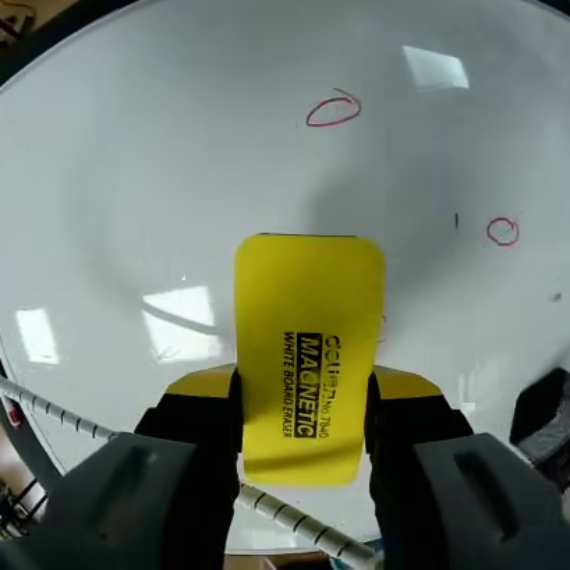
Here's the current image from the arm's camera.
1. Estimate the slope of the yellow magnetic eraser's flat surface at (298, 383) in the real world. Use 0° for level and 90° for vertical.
3 deg
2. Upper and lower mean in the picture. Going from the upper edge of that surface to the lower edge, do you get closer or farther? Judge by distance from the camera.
farther
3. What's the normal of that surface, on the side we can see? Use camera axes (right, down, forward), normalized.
[-0.07, 0.18, -0.98]
